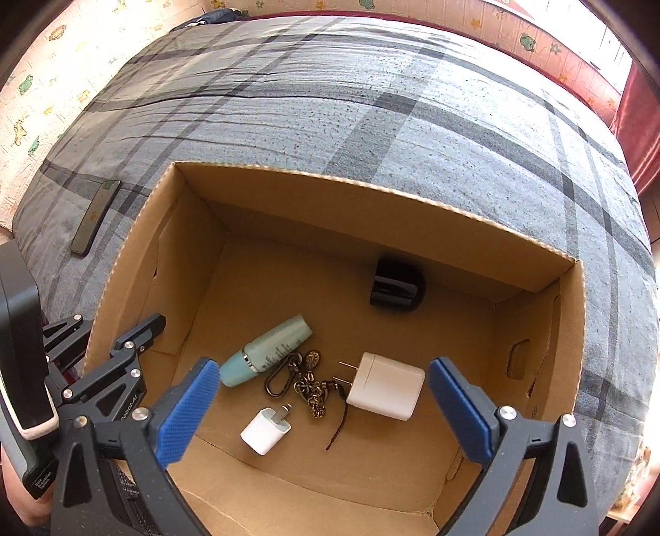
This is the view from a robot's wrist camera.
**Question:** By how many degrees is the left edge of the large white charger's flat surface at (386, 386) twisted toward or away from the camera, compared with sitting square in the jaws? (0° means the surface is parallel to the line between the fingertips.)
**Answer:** away by 6 degrees

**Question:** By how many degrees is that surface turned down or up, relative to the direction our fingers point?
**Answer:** up by 32 degrees

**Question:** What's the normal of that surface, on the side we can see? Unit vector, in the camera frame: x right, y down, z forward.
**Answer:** (-0.09, -0.37, -0.93)

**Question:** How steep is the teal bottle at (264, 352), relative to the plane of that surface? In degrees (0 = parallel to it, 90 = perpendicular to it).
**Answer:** 0 degrees

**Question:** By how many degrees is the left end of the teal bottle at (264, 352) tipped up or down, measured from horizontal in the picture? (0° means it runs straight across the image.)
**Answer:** down by 35 degrees

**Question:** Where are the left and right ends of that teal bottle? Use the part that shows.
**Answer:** (221, 382) and (306, 322)

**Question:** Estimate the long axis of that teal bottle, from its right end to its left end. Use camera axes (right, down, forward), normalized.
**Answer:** (-0.81, 0.57, -0.14)

